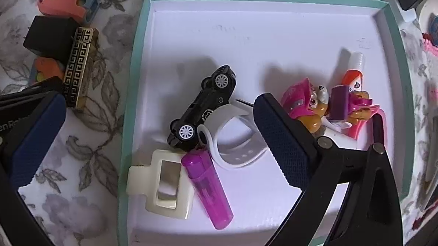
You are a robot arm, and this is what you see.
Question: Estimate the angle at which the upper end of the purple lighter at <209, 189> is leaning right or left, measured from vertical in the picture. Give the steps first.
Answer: Ends: upper <192, 150>; lower <227, 227>
Result: Left by 24 degrees.

